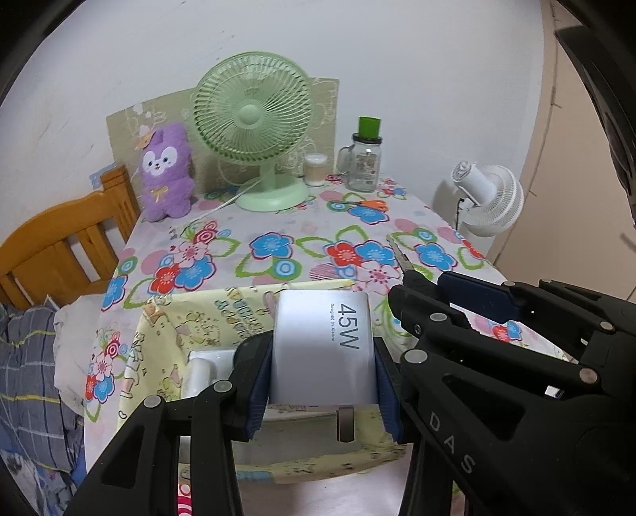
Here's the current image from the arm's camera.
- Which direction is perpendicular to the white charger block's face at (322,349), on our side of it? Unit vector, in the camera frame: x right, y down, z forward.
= (-0.01, -0.62, -0.78)
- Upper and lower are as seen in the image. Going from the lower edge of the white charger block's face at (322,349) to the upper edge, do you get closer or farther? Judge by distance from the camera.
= farther
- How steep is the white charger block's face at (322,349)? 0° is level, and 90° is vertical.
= 12°
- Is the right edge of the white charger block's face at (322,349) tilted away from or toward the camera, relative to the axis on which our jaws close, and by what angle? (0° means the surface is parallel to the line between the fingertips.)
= 1° toward
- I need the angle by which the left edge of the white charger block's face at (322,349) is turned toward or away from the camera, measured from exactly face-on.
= 1° toward
